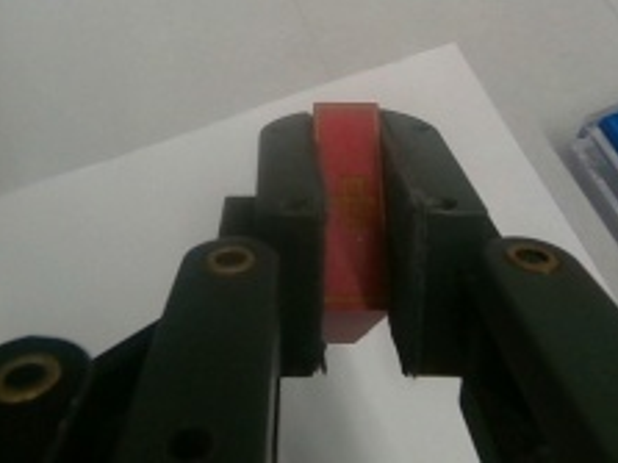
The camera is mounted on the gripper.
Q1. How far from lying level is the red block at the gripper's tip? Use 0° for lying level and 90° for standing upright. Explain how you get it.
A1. Ends: upper (349, 102); lower (358, 342)
Axis, lower to upper (right, down, forward): x=0.00, y=-0.94, z=0.34
Up: x=-0.03, y=-0.31, z=-0.95
Result: 2 degrees

